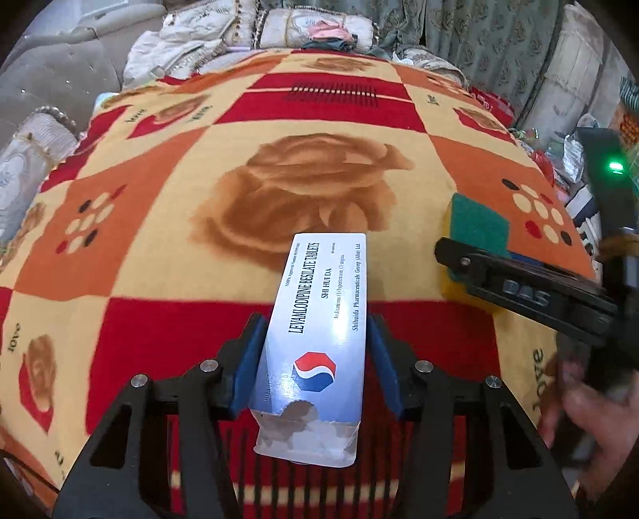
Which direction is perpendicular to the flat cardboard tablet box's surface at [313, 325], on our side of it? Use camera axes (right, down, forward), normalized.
[-0.08, -0.72, -0.69]
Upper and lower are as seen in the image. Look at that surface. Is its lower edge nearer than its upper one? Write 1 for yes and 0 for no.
1
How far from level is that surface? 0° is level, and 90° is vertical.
17 degrees
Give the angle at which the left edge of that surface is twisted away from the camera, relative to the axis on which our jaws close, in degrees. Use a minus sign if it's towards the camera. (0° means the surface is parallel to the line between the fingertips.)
6
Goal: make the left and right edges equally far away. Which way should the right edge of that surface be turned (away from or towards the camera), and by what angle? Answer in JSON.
{"turn": "away", "degrees": 7}
